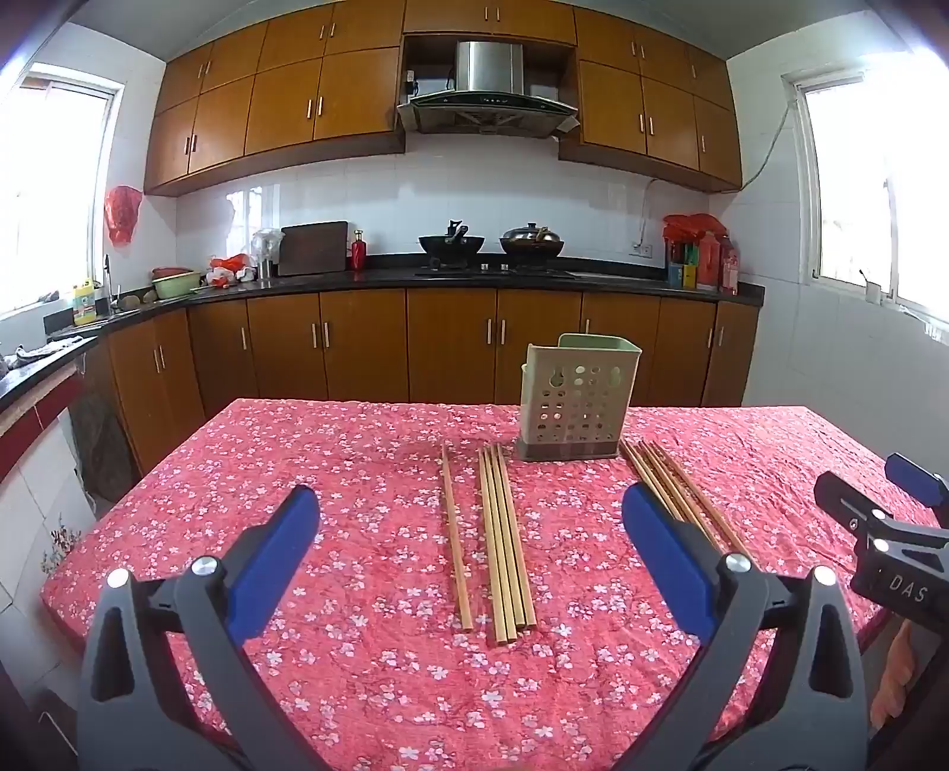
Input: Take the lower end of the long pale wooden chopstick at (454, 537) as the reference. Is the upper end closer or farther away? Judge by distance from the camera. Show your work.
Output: Ends: upper (442, 443); lower (468, 630)
Axis, lower to upper (right, down, forward): (-0.13, -0.34, 0.93)
Result: farther away
